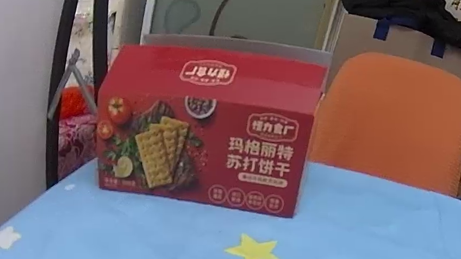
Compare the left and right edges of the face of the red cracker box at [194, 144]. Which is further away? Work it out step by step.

Normal (right, down, forward): (-0.27, 0.23, -0.93)
Result: the left edge

